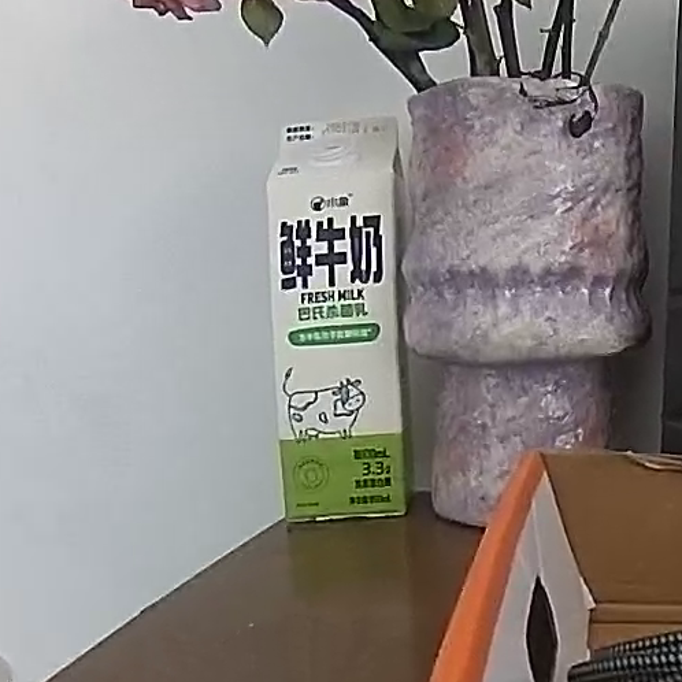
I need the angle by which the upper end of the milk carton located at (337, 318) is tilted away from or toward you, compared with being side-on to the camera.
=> 2 degrees toward me.
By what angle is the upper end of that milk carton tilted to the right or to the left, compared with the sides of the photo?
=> 2 degrees to the left.
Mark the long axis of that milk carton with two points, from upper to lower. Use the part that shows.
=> (334, 120) and (348, 518)
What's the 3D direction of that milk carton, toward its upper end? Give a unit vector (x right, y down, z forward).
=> (-0.06, -1.00, -0.06)
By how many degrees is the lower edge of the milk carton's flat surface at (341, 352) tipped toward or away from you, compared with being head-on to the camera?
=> 5 degrees away from me.
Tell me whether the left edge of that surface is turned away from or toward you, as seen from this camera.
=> Away from me.
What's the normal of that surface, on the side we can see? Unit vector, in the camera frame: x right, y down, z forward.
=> (-0.16, 0.07, -0.98)
